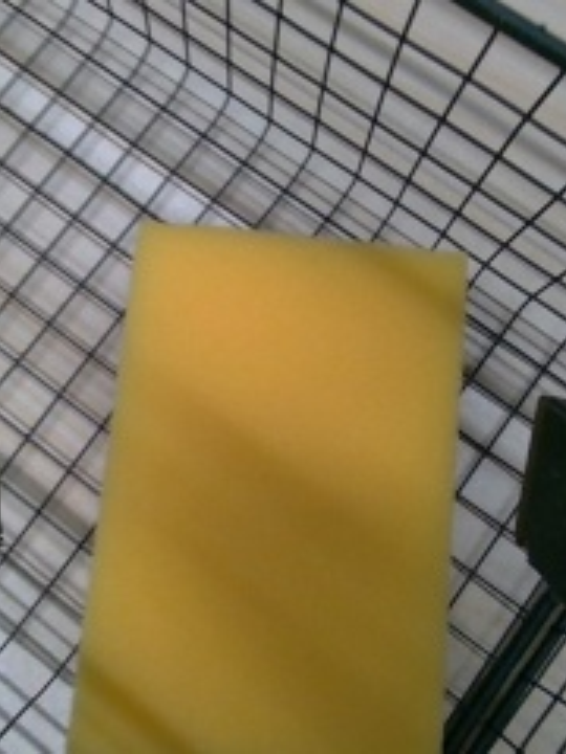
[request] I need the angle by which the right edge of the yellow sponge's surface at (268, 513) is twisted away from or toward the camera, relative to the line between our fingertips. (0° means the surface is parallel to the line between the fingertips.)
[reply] toward the camera by 4°
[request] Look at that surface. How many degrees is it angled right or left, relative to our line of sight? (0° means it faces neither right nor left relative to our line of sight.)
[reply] right by 2°
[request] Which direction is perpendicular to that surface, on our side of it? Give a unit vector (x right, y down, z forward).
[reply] [0.06, -0.19, -0.98]
